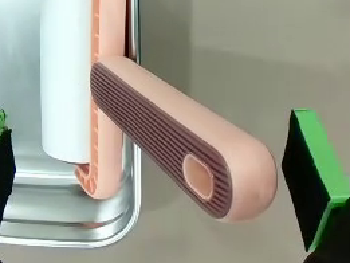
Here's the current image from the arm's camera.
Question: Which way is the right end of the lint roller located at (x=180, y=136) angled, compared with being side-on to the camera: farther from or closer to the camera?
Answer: closer to the camera

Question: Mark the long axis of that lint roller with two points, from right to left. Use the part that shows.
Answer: (x=266, y=208) and (x=96, y=62)

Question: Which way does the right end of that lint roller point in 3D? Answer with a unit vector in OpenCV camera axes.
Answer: (0.49, 0.42, -0.76)

